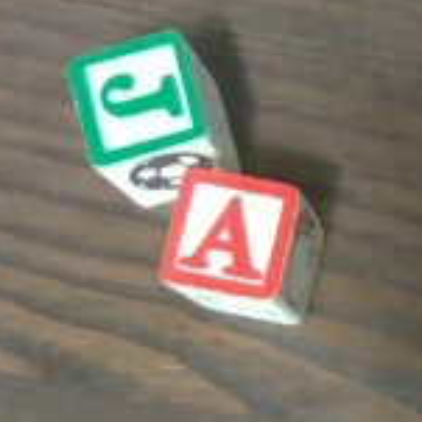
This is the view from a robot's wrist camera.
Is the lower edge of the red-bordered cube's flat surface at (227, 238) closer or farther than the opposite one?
Closer.
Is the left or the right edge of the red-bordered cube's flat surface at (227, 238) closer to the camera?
Right.
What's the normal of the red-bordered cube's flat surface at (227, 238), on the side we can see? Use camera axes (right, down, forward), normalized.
[-0.30, -0.30, -0.91]
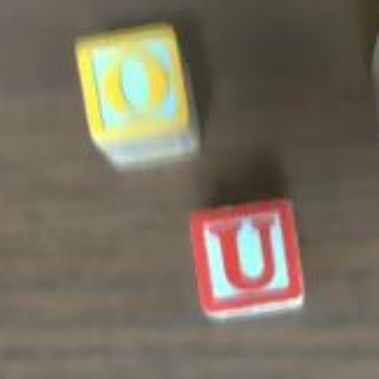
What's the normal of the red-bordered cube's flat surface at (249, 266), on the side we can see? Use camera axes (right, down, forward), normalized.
[-0.13, -0.18, -0.98]
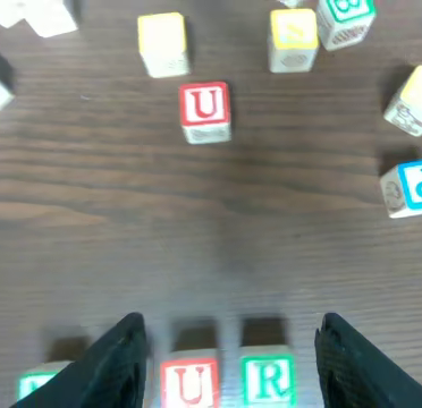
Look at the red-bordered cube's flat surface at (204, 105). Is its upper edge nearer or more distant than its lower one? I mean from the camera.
More distant.
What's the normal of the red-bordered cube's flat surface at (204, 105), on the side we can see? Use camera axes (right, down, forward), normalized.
[-0.07, -0.20, -0.98]
